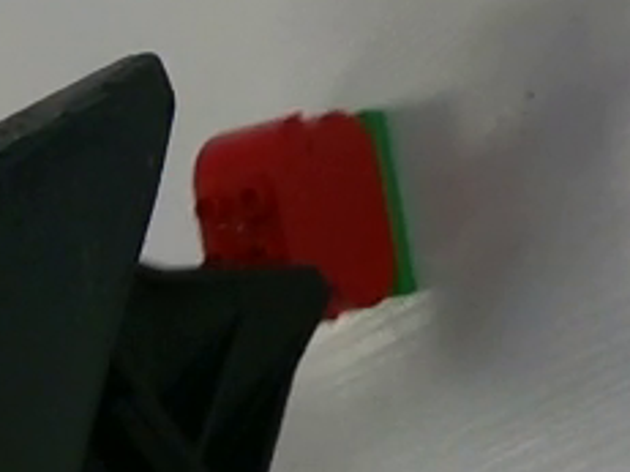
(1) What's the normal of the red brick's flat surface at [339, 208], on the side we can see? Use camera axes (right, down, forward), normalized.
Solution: (0.75, -0.04, -0.66)
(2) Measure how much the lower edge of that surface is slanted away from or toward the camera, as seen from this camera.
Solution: 5° toward.
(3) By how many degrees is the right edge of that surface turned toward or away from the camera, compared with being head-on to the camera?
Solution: 50° away.
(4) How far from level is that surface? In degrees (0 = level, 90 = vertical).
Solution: 84°.
